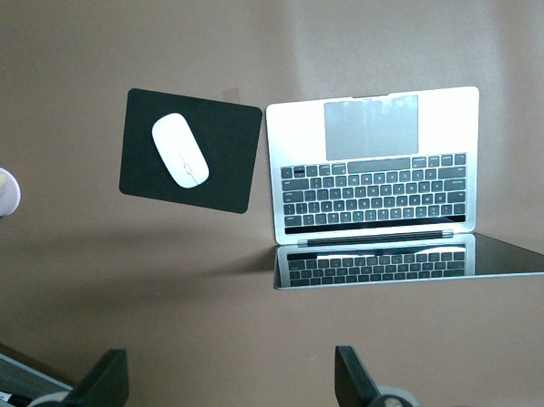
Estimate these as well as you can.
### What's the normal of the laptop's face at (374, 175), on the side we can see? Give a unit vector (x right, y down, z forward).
[-0.01, 0.12, -0.99]

